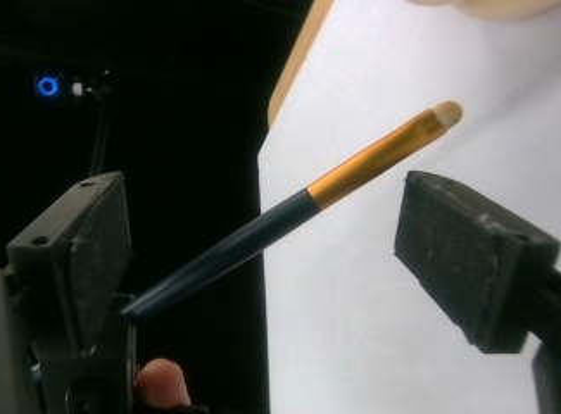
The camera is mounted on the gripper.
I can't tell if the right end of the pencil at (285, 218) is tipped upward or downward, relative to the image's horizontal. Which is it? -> up
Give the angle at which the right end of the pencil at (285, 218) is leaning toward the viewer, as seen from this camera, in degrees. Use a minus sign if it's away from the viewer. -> 8
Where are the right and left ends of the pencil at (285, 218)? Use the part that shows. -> (459, 106) and (125, 320)
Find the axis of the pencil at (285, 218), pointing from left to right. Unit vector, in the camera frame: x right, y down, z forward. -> (0.83, -0.54, -0.10)
